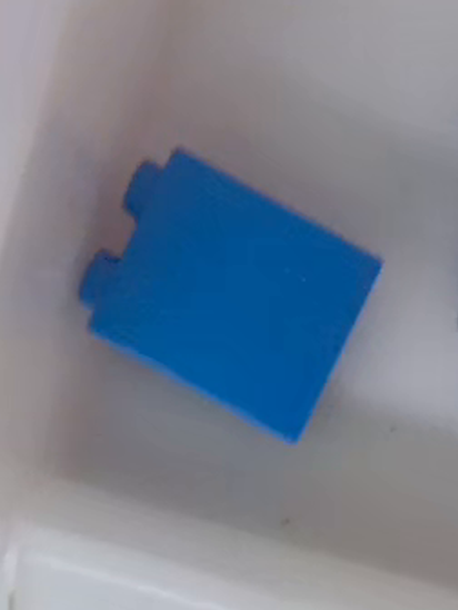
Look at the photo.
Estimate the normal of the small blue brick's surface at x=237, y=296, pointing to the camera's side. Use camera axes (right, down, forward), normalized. x=-0.06, y=0.10, z=-0.99
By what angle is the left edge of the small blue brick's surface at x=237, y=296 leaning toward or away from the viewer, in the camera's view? 3° away
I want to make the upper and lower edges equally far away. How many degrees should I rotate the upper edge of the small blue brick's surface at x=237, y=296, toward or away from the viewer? turn it 5° away from the viewer
